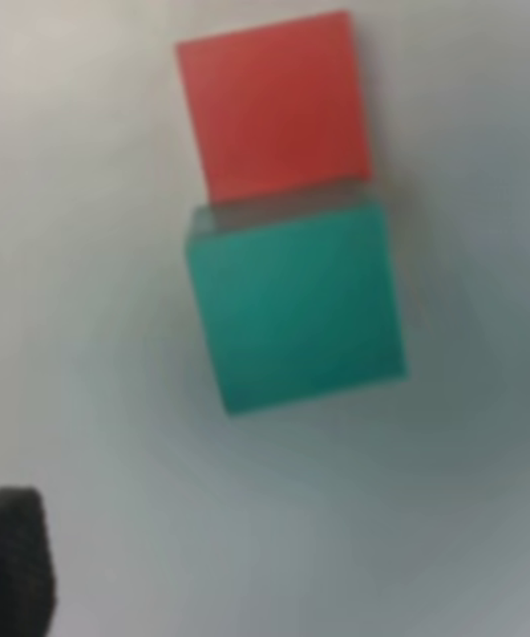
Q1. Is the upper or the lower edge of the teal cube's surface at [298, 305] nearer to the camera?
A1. Upper

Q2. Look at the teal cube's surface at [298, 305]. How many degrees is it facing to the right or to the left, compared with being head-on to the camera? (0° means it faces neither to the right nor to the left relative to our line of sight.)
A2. Right by 5 degrees

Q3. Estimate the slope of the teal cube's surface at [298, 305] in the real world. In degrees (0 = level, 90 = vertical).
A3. 3 degrees

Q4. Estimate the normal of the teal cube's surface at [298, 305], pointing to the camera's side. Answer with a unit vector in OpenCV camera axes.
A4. (0.04, 0.33, -0.94)

